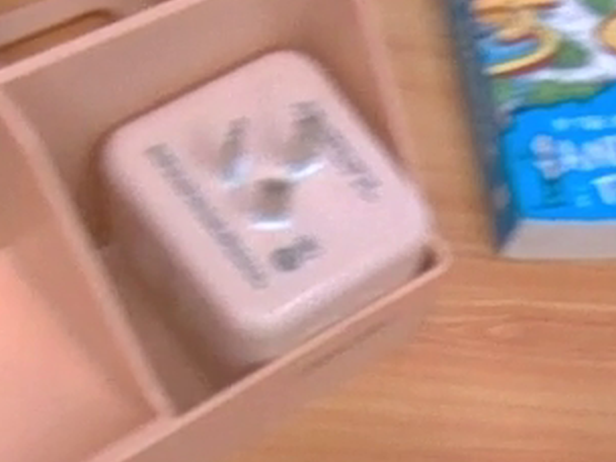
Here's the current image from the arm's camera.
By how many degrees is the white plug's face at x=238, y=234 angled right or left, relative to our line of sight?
4° right
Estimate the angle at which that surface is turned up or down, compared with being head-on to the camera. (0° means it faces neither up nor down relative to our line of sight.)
25° up
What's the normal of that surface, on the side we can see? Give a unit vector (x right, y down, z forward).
[0.11, -0.42, -0.90]
